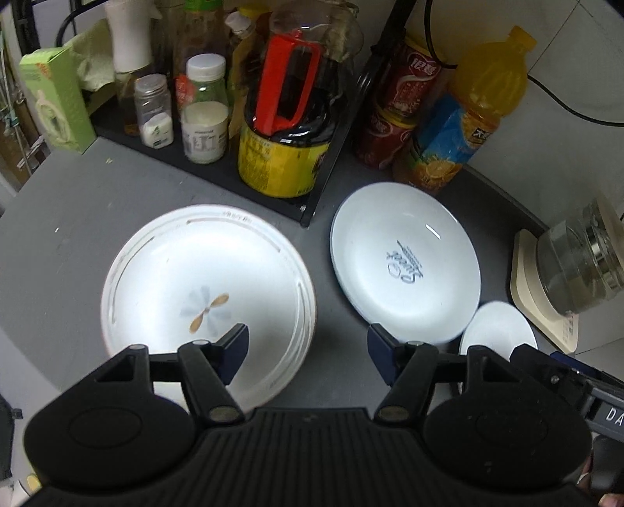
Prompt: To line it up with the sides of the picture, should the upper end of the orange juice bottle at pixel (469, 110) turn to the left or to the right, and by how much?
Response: turn it left by 38 deg

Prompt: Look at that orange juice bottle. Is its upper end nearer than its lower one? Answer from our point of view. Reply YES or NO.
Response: YES

